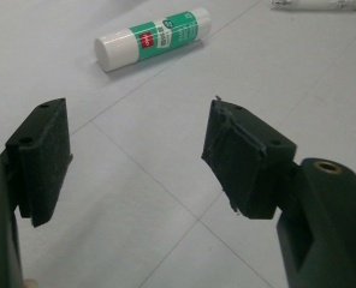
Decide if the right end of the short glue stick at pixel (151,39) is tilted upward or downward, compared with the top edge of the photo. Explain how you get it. Ends: right (210,20); left (96,57)
Result: up
